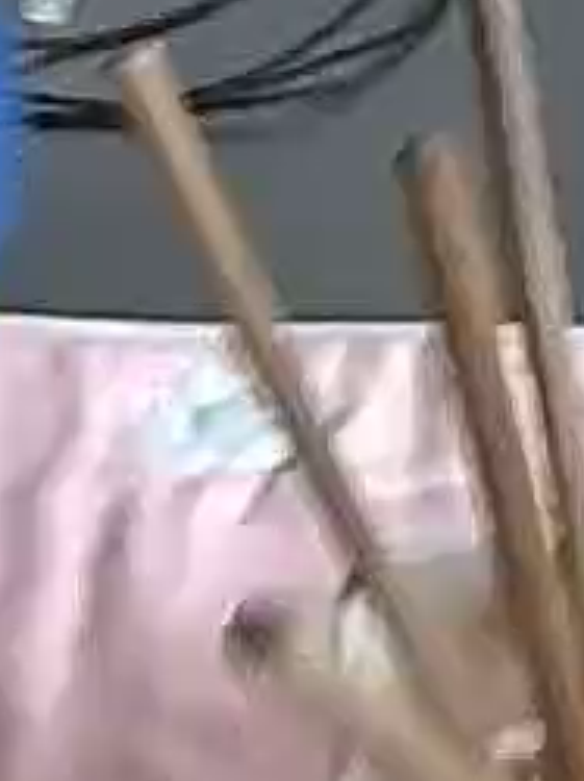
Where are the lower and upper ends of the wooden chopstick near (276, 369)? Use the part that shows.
(428, 686) and (138, 43)
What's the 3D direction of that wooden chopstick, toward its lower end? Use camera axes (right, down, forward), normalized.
x=0.37, y=0.88, z=0.31
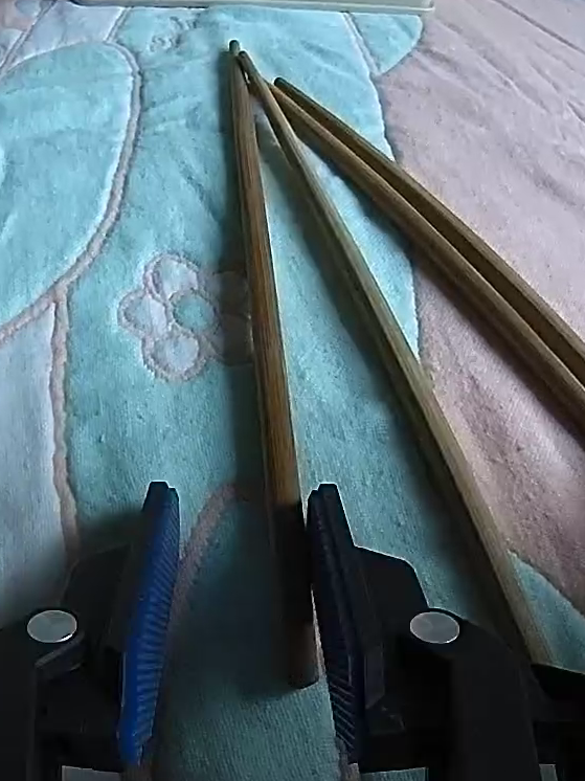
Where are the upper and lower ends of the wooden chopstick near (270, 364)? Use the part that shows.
(232, 41) and (303, 686)
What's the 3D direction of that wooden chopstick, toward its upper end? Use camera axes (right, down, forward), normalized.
x=-0.11, y=-0.83, z=0.55
